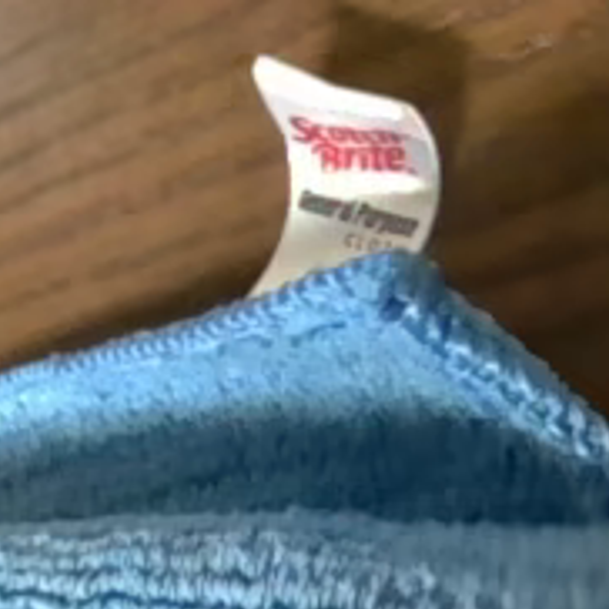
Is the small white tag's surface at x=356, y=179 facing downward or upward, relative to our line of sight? downward
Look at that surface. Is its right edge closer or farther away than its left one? closer
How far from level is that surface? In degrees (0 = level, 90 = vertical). 15 degrees
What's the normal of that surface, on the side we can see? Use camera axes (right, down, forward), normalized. [-0.58, 0.23, -0.78]
